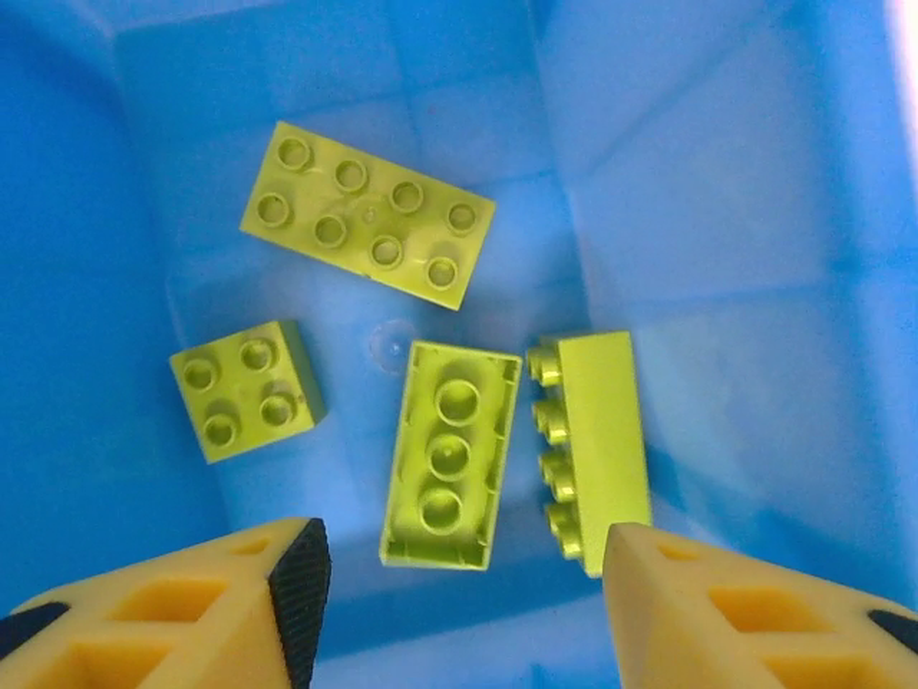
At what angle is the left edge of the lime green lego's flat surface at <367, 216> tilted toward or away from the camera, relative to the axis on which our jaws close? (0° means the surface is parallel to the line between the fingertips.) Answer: 3 degrees toward the camera.
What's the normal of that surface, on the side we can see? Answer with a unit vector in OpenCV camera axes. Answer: (0.05, 0.02, -1.00)
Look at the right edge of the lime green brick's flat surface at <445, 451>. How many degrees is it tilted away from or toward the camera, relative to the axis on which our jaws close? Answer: 3 degrees away from the camera.
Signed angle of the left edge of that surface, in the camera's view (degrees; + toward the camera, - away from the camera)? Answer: 1
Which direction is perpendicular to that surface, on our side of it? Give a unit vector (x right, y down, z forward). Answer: (0.04, 0.05, -1.00)
